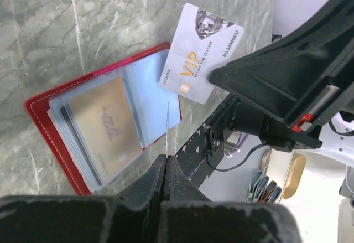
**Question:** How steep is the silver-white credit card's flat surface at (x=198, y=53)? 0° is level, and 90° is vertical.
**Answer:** 65 degrees.

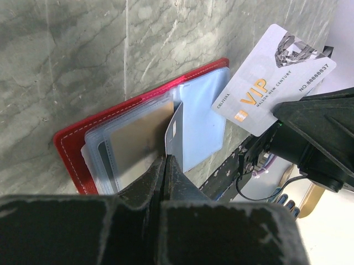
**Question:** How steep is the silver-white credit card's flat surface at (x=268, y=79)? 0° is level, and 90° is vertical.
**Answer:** 66 degrees.

